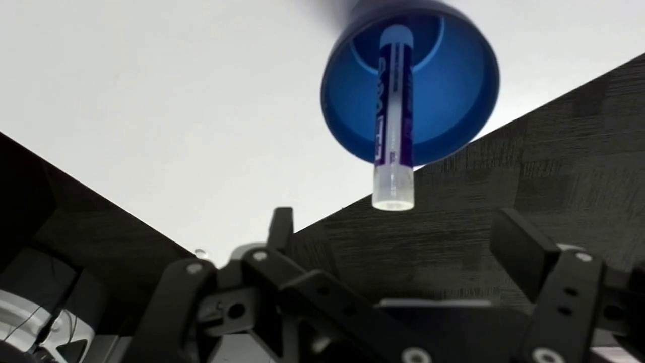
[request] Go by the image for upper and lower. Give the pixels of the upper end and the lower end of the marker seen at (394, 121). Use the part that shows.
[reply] (397, 24) and (392, 211)
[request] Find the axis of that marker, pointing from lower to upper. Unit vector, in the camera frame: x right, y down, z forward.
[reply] (0.08, -0.94, 0.32)
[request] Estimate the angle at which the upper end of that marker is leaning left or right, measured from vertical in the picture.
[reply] right by 1 deg
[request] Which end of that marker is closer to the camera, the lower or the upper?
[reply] the lower end
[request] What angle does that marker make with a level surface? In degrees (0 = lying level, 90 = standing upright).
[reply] 61 deg
